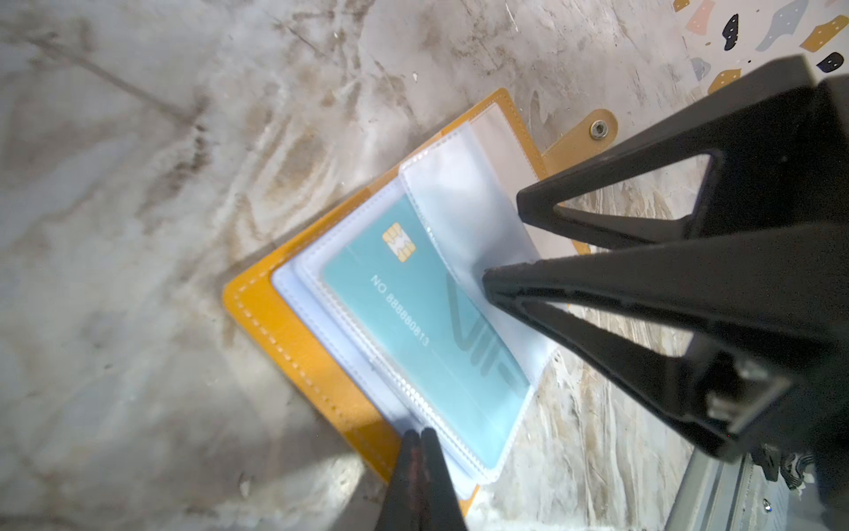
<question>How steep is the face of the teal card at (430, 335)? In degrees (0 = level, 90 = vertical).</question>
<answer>1 degree.</answer>
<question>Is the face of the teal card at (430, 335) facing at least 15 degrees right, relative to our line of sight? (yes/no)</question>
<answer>Yes.</answer>
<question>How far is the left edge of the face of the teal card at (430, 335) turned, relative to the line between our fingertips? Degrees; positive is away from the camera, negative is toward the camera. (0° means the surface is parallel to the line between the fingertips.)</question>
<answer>-32</answer>
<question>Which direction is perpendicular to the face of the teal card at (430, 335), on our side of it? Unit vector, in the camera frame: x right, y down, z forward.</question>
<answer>[0.56, -0.24, -0.79]</answer>
